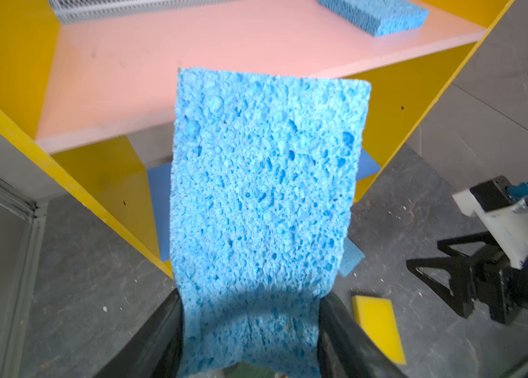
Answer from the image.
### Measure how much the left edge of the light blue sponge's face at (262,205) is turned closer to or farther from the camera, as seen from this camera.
0 degrees.

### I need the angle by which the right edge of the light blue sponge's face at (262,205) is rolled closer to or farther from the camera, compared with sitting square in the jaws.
4 degrees closer.

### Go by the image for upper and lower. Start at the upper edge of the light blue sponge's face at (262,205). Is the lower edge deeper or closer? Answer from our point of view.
Deeper.

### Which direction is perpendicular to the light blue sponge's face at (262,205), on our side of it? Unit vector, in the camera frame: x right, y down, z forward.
x=0.00, y=0.21, z=-0.98

